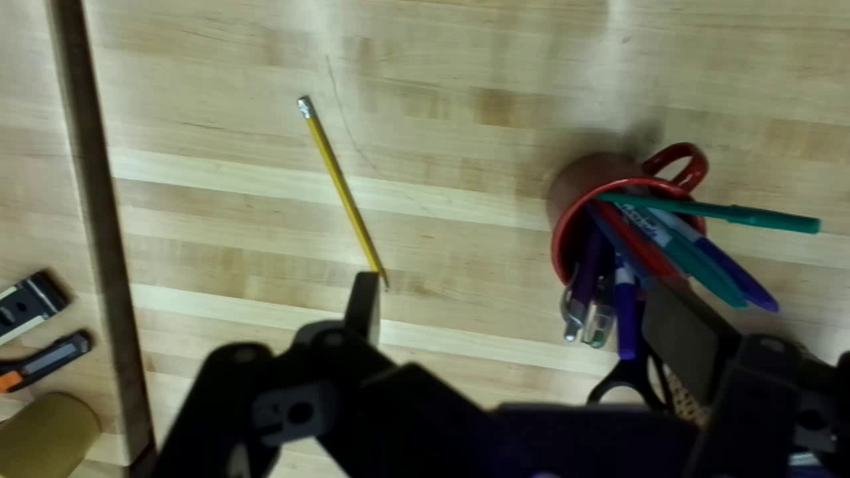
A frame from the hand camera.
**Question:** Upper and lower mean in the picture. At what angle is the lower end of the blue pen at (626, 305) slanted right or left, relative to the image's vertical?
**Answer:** Right by 4°.

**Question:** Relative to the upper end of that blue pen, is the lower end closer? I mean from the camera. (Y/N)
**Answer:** Y

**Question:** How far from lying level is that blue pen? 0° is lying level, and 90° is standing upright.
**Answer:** 50°.

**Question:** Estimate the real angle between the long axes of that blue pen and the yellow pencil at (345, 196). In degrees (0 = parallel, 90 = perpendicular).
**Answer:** 54°.

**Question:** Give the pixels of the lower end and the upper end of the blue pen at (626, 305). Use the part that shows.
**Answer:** (630, 359) and (623, 253)

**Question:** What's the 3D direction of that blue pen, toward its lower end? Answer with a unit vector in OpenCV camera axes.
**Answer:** x=-0.12, y=0.89, z=-0.44

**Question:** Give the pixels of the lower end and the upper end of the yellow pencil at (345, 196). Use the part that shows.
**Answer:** (386, 289) and (302, 97)

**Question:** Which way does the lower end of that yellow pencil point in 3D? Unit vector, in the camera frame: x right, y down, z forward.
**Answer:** x=0.34, y=0.87, z=0.35

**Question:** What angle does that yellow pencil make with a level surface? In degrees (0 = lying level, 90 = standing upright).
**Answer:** 0°.

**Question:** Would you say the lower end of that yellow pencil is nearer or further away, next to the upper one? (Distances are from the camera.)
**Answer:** Further away.

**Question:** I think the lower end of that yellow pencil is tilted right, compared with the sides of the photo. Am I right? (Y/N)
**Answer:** Y

